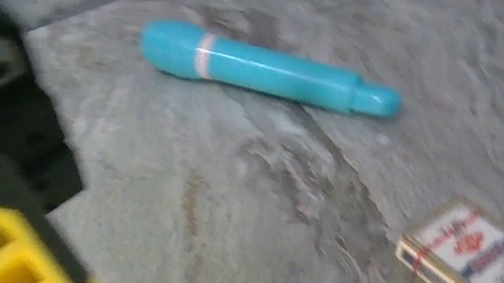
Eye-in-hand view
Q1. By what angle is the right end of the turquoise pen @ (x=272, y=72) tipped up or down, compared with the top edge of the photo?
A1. 15° down

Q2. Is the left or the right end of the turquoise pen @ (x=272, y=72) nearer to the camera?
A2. right

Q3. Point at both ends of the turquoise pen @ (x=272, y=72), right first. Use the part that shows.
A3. (x=400, y=106) and (x=142, y=39)

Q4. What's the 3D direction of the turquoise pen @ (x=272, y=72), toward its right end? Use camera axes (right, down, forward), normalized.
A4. (0.91, 0.27, -0.33)

